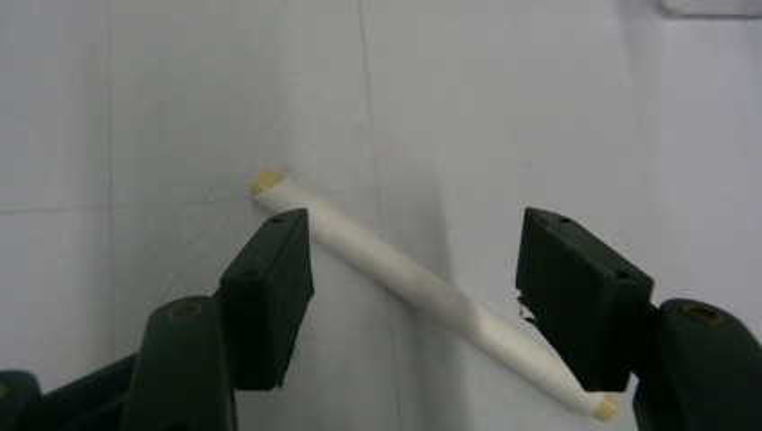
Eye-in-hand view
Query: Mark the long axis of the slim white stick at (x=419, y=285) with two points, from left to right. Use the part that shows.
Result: (x=258, y=175) and (x=613, y=417)
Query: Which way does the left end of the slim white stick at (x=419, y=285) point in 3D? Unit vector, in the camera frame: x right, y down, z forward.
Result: x=-0.82, y=-0.57, z=-0.02
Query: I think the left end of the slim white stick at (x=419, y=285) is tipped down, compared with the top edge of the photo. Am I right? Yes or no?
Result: No
